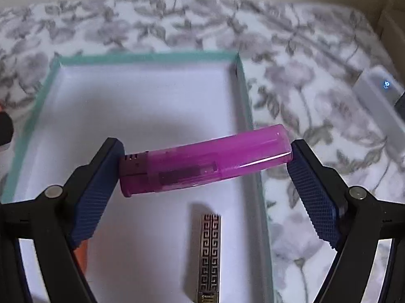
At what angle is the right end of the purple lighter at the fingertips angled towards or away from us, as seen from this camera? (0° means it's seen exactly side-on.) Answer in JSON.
{"direction": "away", "degrees": 2}
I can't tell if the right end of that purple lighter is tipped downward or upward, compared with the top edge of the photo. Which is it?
Up.
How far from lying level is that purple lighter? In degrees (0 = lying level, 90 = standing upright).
4 degrees.
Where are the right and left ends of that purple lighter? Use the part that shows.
(290, 140) and (118, 177)
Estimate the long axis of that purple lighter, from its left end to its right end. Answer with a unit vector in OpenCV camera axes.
(0.98, -0.22, 0.03)
